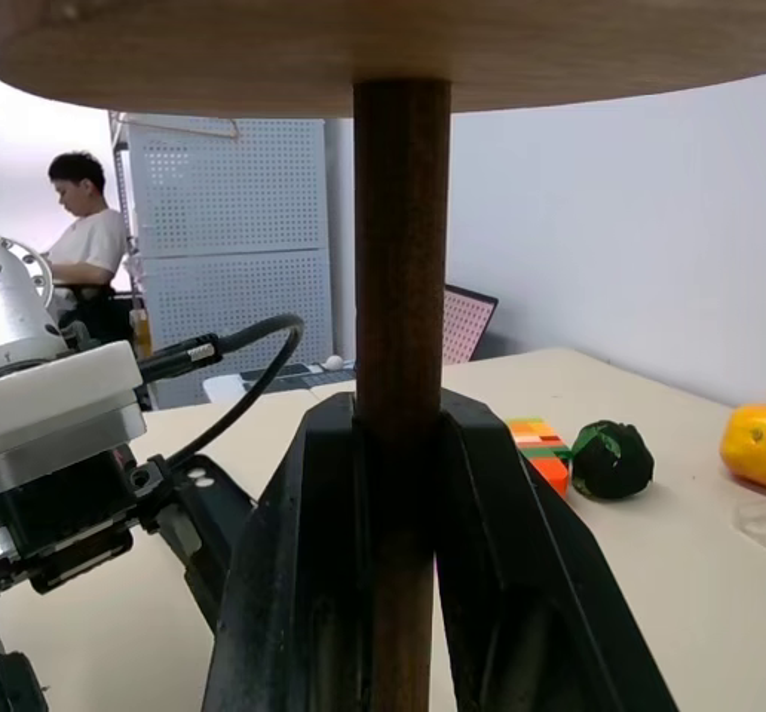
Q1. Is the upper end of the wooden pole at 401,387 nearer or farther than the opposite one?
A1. Nearer

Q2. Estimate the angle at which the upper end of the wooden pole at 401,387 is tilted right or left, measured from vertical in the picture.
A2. 0 degrees

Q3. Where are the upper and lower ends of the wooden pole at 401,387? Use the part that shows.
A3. 399,80 and 402,711

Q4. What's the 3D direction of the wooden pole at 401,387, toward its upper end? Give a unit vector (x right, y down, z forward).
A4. (-0.01, -0.98, -0.22)

